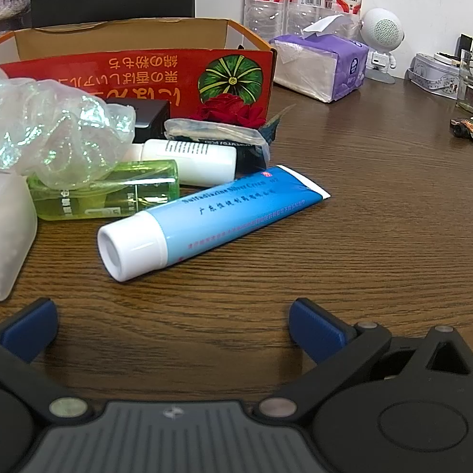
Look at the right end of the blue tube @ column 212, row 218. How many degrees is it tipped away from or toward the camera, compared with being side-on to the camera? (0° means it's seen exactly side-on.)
Away from the camera by 44°.
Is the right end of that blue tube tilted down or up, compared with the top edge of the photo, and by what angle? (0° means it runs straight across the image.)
Up by 21°.
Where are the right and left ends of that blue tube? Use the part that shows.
column 322, row 174 and column 101, row 260
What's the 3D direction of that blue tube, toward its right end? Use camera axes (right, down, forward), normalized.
[0.69, -0.32, 0.65]
